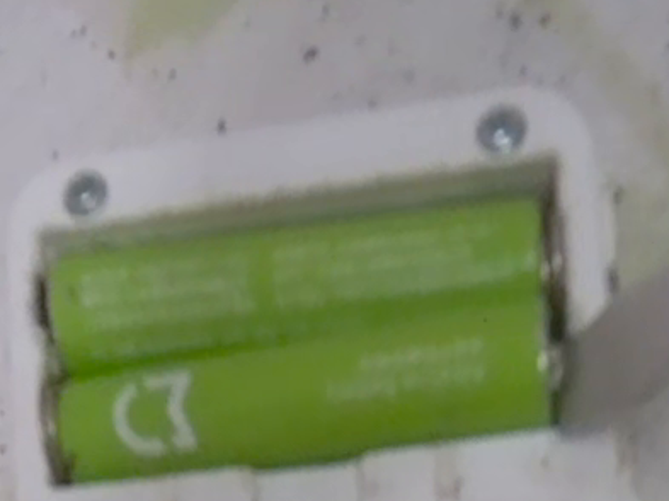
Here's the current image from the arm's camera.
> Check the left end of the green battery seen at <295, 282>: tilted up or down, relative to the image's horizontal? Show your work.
Ends: left <47, 327>; right <544, 236>
Result: down
